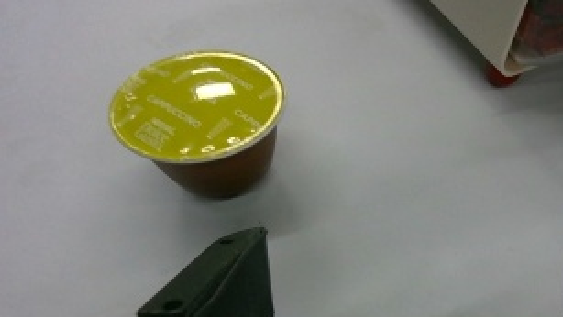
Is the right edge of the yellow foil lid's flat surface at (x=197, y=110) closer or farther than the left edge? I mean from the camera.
Closer
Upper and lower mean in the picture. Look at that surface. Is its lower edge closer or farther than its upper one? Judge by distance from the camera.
Closer
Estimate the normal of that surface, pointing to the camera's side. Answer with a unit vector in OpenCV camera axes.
x=-0.13, y=-0.64, z=-0.76
